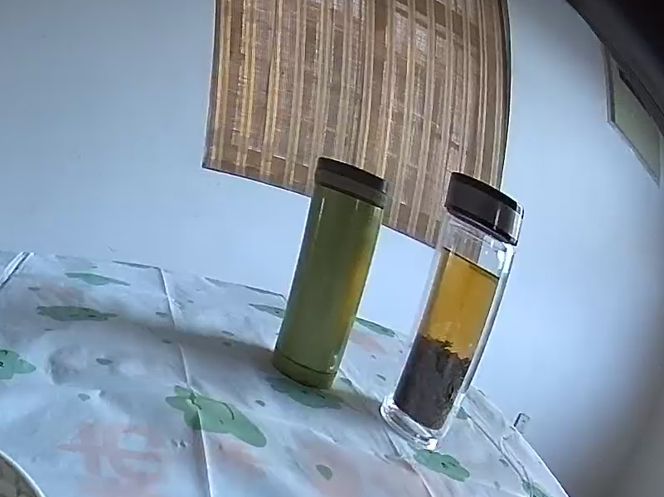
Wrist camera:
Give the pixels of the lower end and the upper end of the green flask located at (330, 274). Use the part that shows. (298, 383) and (352, 165)
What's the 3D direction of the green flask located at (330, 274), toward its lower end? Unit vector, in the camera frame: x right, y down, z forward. [-0.29, 0.96, 0.07]
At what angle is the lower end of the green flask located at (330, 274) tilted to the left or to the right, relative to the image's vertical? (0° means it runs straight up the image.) 14° to the left
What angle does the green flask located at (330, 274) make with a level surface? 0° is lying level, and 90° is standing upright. 88°
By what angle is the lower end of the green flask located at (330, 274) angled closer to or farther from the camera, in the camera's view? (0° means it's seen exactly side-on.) 7° farther from the camera
